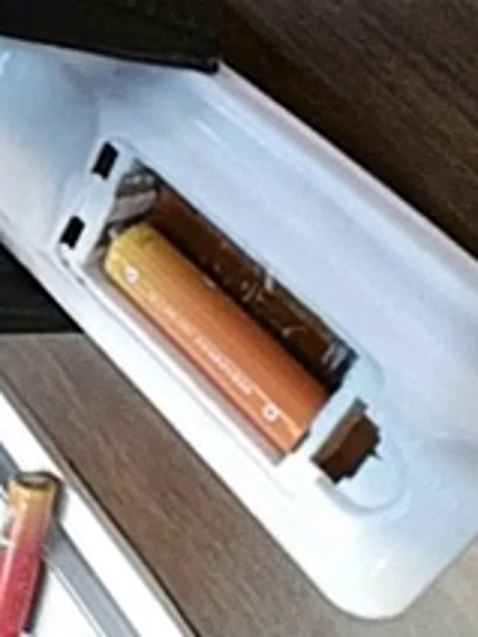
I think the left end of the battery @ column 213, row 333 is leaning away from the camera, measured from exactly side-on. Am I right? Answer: Yes
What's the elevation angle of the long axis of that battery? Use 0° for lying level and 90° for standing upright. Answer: 1 deg
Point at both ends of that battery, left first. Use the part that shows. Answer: column 114, row 238 and column 310, row 430
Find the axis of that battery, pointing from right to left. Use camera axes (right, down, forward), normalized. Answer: x=-0.70, y=-0.64, z=0.32
